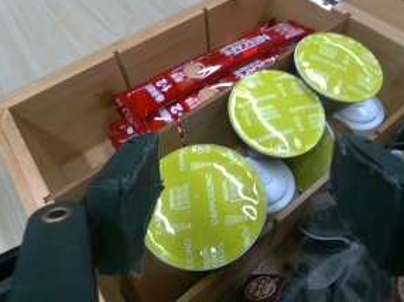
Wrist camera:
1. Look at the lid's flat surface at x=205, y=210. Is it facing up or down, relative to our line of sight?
Up.
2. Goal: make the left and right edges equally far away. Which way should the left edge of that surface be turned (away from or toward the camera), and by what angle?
Turn it 4 deg toward the camera.
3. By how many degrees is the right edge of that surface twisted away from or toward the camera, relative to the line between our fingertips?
2 deg toward.
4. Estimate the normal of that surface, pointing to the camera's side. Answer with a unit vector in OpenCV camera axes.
x=-0.07, y=-0.51, z=-0.86
